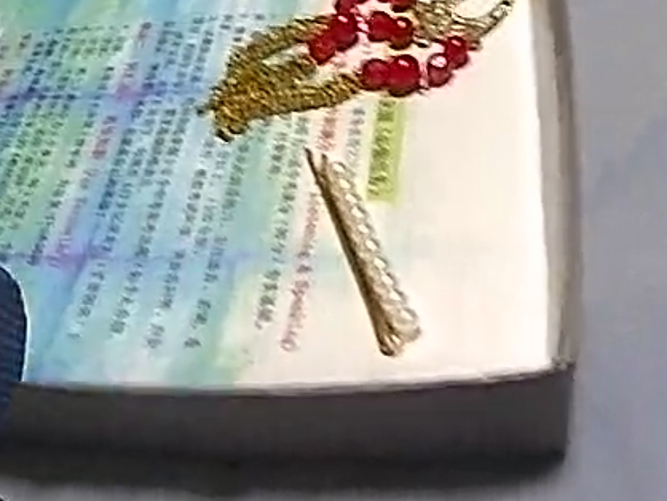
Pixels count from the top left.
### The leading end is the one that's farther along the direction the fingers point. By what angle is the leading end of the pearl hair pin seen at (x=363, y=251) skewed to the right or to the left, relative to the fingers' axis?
21 degrees left

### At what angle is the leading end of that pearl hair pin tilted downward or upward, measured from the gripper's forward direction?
21 degrees up

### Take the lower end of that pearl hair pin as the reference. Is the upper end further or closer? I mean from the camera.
Further

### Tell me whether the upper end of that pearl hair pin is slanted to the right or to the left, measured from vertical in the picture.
Left

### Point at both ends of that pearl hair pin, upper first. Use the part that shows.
(x=319, y=148) and (x=408, y=352)

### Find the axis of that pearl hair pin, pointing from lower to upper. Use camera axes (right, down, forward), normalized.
x=-0.29, y=-0.73, z=0.62

